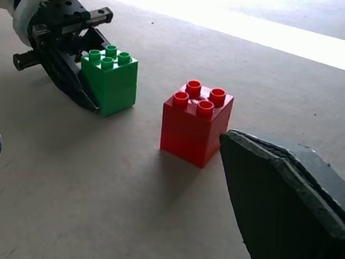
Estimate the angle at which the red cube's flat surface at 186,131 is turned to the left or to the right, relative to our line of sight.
left by 29 deg
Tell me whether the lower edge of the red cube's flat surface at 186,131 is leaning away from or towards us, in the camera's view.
away
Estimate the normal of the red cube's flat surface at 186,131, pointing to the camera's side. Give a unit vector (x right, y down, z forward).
x=-0.49, y=0.37, z=-0.79
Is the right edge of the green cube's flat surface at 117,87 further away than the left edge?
yes
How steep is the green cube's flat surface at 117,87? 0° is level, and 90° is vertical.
87 deg
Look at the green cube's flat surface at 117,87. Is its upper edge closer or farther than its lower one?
closer
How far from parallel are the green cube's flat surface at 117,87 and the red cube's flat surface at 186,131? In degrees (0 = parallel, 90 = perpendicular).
66 deg
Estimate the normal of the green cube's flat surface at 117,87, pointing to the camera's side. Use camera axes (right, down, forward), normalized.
x=0.57, y=0.53, z=-0.62
